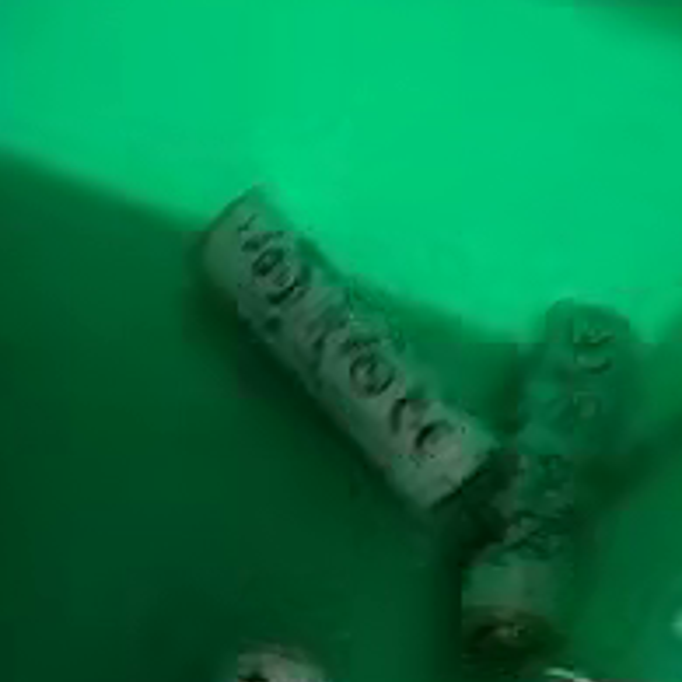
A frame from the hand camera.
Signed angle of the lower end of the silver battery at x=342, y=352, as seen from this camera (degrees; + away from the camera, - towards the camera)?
-11
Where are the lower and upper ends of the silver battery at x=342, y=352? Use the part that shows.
x=462, y=489 and x=221, y=214
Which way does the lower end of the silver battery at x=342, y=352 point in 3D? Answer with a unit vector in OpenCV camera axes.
(0.65, 0.73, -0.19)
